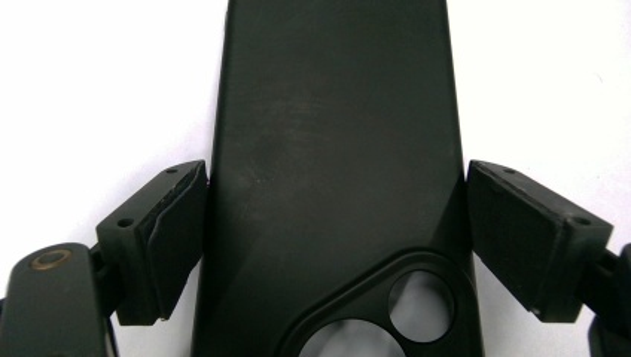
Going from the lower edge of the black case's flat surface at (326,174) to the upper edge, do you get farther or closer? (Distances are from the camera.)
farther
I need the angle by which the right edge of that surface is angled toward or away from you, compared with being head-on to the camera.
4 deg away from me
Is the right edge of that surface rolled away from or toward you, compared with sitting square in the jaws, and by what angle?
2 deg away from me
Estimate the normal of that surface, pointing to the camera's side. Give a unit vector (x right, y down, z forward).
[0.03, -0.23, -0.97]
